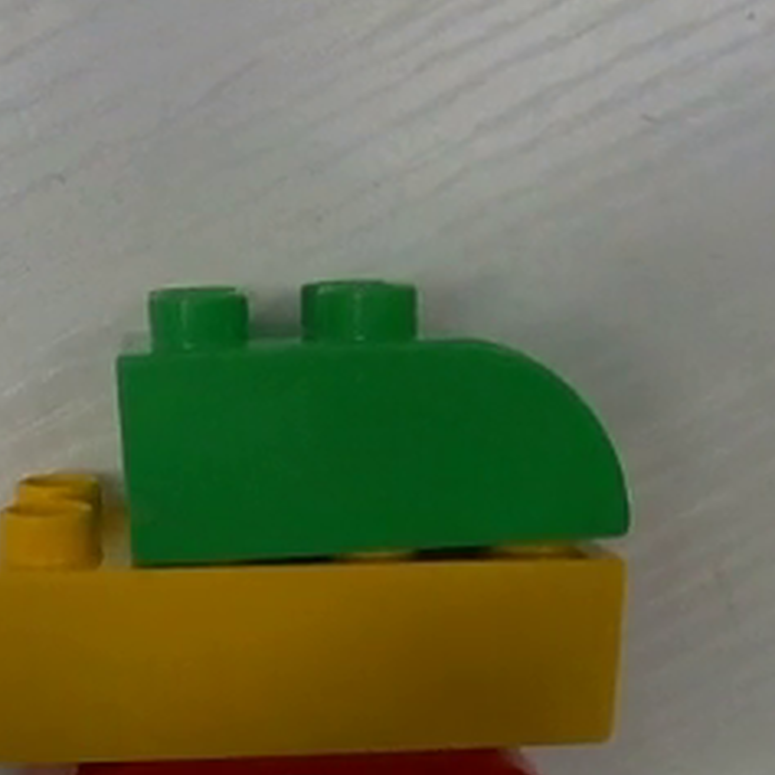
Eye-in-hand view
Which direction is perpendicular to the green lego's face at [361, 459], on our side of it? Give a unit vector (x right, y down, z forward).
x=0.16, y=0.04, z=-0.99
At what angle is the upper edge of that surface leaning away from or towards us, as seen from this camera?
Towards by 5 degrees.
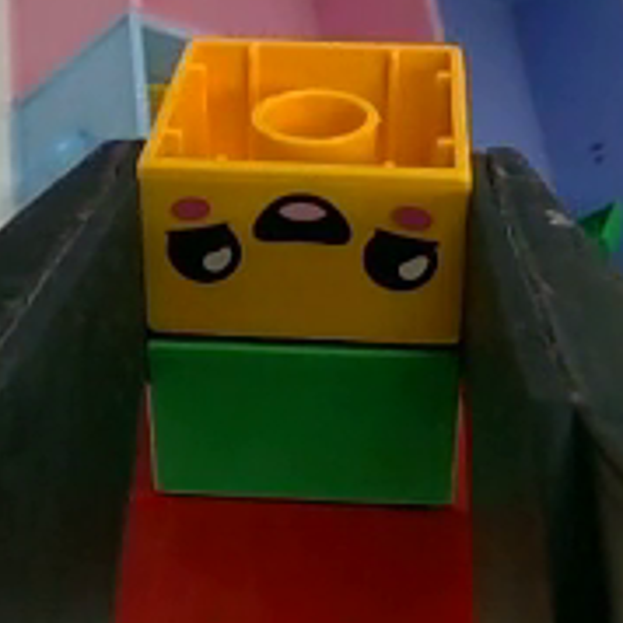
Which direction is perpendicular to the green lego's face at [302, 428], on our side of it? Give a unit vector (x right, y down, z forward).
x=-0.09, y=0.59, z=-0.80
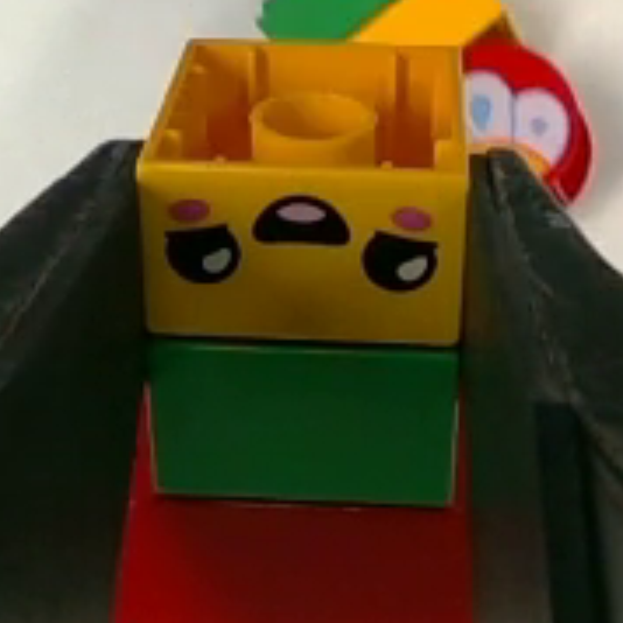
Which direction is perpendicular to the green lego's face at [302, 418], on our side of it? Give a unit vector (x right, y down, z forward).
x=-0.06, y=0.51, z=-0.86
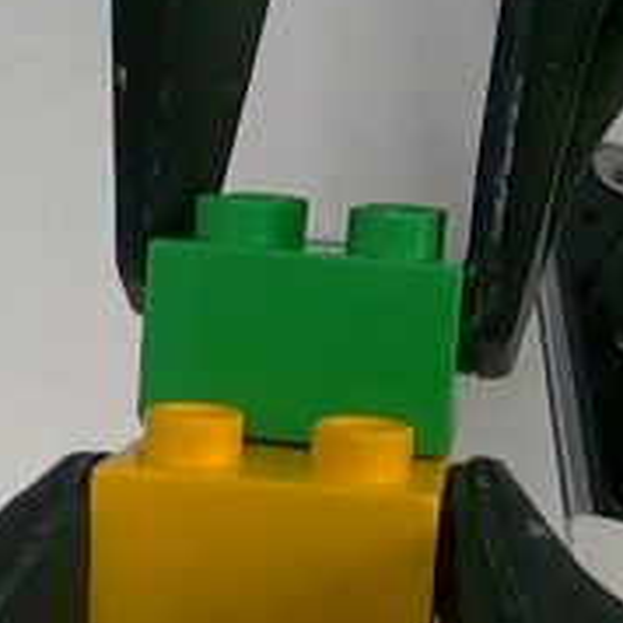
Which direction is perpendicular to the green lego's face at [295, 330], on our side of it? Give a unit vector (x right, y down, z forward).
x=-0.13, y=0.03, z=-0.99
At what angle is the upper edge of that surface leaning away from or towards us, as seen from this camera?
Towards by 2 degrees.
